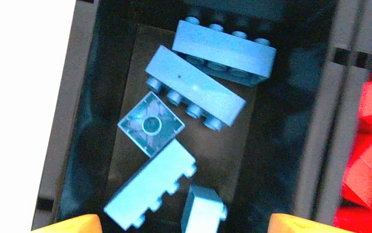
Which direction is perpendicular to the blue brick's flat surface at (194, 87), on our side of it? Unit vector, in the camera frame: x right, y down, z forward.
[0.09, -0.05, -0.99]
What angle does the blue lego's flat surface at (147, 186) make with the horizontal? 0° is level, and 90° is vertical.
2 deg
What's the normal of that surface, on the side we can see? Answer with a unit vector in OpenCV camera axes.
[0.08, -0.04, -1.00]
